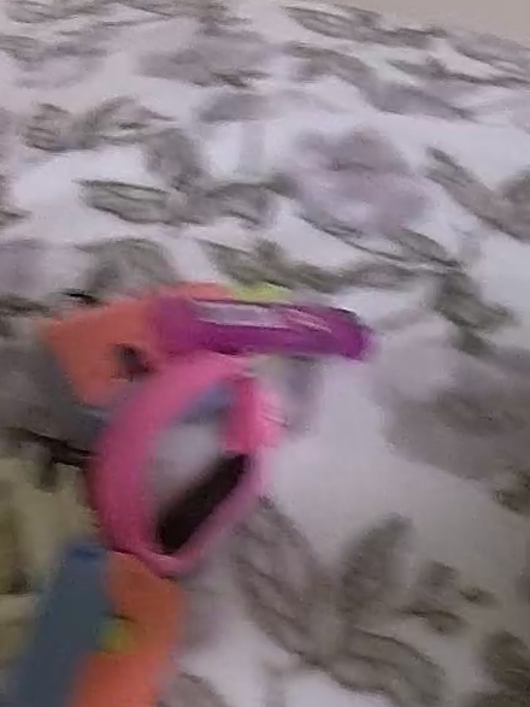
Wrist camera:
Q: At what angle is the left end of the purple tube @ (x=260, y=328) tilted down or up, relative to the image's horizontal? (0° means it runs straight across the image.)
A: up by 3 degrees
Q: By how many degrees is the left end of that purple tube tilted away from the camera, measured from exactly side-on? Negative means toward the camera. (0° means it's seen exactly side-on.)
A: -39
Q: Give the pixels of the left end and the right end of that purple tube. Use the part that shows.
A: (x=150, y=325) and (x=371, y=335)
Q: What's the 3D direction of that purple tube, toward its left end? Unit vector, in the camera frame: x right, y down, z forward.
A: x=-0.79, y=-0.02, z=-0.62
